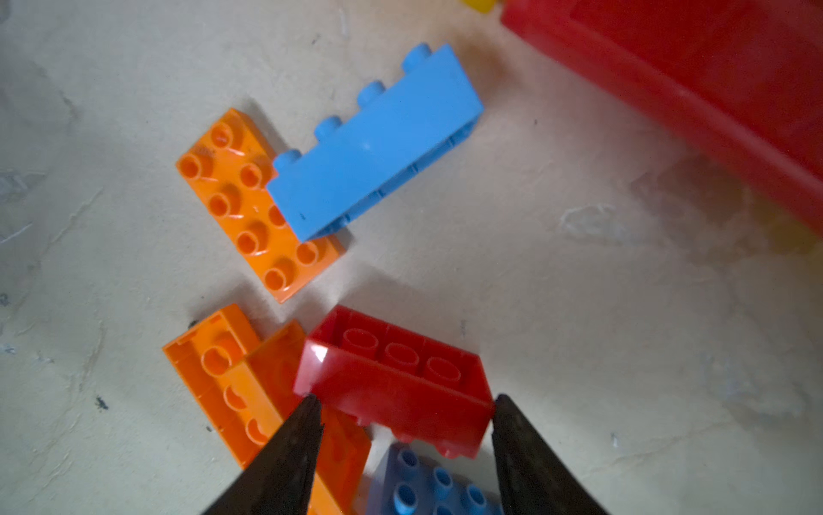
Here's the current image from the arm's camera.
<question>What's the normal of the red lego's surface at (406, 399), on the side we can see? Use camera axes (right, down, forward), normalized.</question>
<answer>[-0.07, 0.14, -0.99]</answer>
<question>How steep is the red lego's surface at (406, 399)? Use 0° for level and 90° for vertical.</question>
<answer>2°</answer>
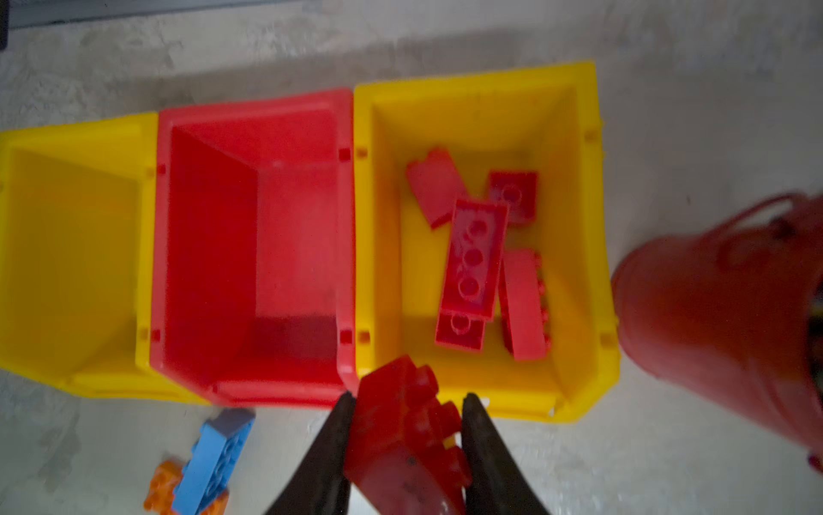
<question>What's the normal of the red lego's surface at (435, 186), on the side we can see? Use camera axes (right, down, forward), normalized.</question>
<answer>[-0.08, -0.03, -1.00]</answer>
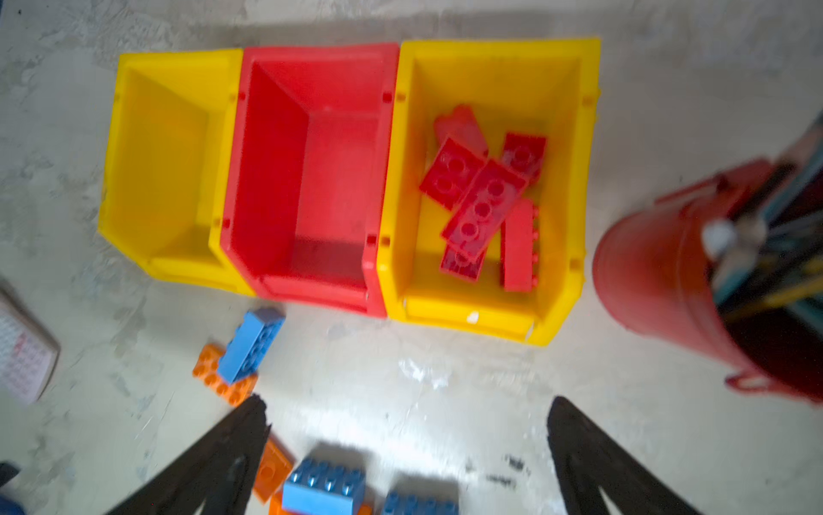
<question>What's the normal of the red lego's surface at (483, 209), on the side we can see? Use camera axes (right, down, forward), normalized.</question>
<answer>[-0.21, -0.12, -0.97]</answer>
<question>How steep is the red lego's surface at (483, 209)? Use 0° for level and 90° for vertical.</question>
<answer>6°</answer>
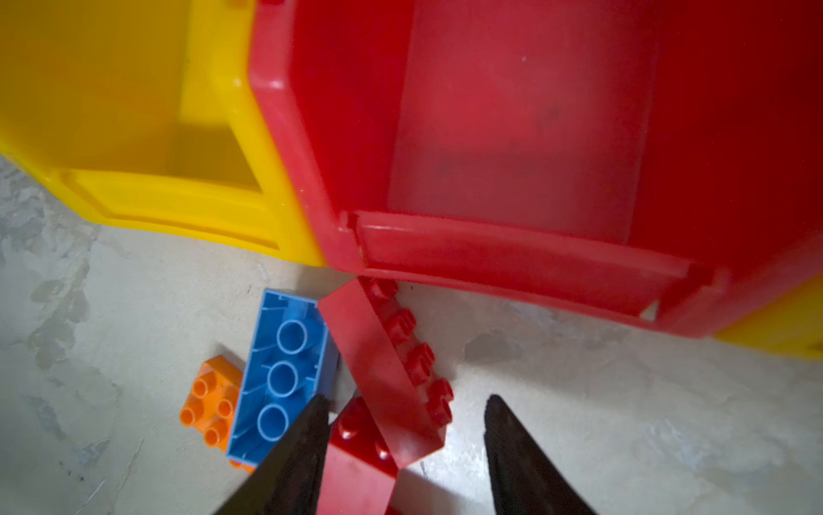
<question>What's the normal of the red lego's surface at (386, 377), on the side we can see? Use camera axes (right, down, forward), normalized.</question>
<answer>[-0.17, 0.04, -0.99]</answer>
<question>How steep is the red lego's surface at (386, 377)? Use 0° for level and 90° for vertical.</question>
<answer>1°</answer>
